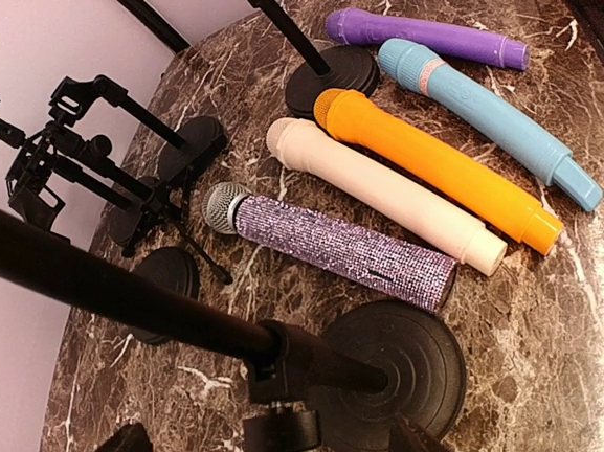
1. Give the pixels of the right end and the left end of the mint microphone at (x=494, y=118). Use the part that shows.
(x=596, y=206) and (x=381, y=47)
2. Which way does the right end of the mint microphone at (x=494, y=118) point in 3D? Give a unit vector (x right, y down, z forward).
x=0.47, y=0.66, z=-0.58
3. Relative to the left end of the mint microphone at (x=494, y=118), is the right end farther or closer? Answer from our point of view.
closer
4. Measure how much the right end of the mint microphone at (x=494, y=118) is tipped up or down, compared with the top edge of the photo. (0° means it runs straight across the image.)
36° down
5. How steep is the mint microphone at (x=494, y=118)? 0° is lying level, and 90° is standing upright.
4°
